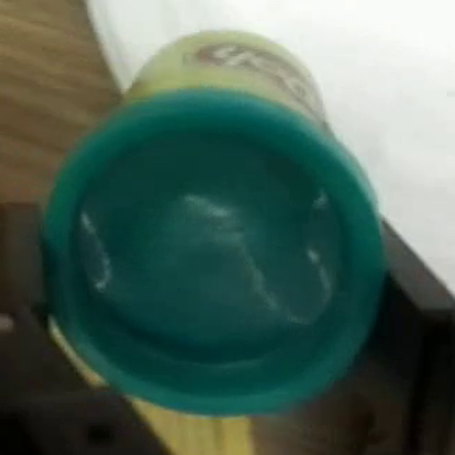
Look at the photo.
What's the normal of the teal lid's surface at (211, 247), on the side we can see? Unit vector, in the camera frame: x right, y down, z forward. [0.06, 0.27, -0.96]
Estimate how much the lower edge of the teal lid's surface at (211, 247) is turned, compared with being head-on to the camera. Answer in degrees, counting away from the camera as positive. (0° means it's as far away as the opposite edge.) 17
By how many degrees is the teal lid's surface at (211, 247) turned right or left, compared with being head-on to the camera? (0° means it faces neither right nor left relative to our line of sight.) 3 degrees right
